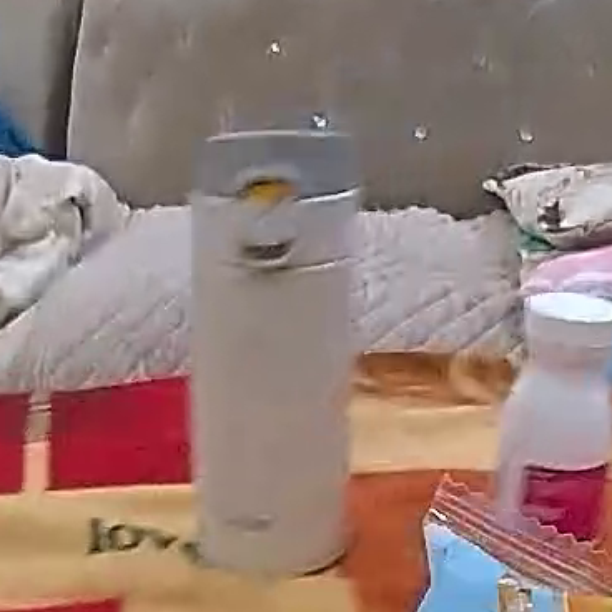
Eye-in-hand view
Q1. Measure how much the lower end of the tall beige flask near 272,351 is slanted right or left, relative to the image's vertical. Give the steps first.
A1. Ends: lower 278,577; upper 277,127
Result: 0 deg

